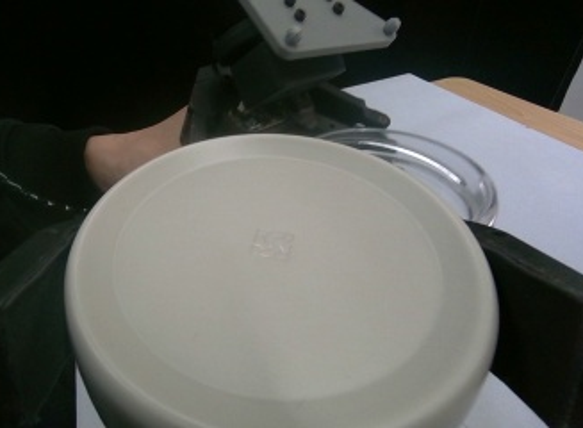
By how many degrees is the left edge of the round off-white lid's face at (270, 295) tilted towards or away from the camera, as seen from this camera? Towards by 6°
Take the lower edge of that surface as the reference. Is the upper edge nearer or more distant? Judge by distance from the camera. More distant
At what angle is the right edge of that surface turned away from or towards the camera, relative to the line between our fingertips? 0°
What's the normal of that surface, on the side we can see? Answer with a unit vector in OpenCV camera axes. x=0.12, y=-0.71, z=-0.70
